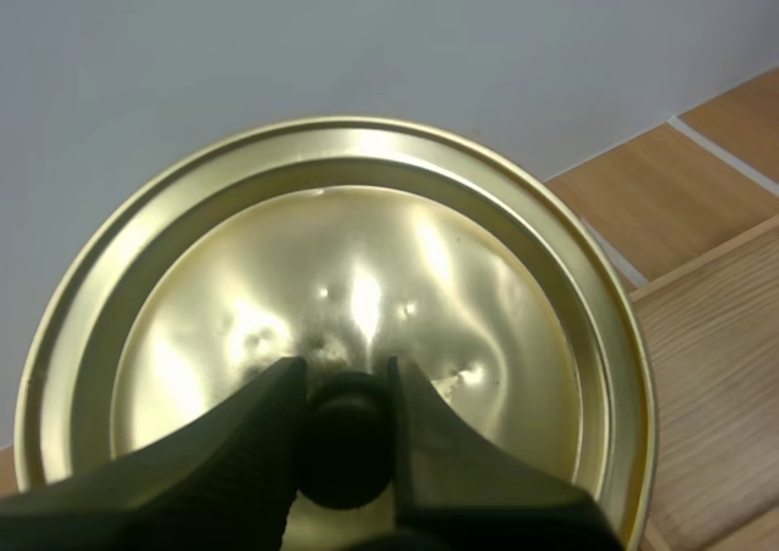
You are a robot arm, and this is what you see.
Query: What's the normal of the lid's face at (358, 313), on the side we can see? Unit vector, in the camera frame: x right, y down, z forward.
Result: [0.03, -0.09, -1.00]
